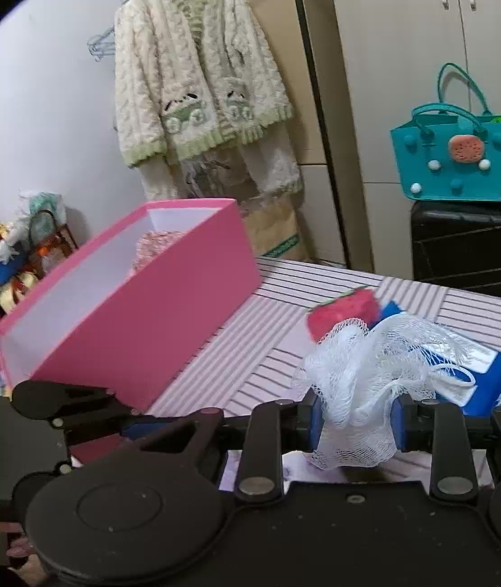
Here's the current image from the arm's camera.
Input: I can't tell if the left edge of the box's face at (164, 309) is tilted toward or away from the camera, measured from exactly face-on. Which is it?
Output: toward
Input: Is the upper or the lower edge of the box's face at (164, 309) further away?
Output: lower
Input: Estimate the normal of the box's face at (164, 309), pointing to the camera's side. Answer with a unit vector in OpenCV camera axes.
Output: [0.73, 0.17, -0.66]
